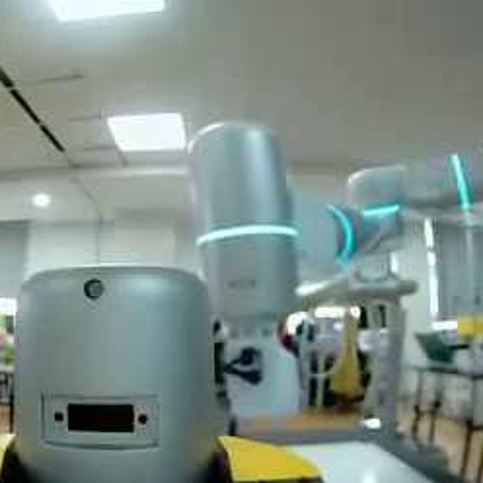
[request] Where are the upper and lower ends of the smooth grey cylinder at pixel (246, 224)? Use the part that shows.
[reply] (232, 121) and (255, 328)
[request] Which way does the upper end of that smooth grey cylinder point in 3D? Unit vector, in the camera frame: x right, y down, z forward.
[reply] x=-0.10, y=-0.98, z=0.15
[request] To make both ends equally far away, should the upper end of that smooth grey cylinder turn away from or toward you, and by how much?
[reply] Turn it toward me by 12 degrees.
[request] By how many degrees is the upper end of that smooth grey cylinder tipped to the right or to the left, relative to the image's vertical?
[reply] Left by 6 degrees.
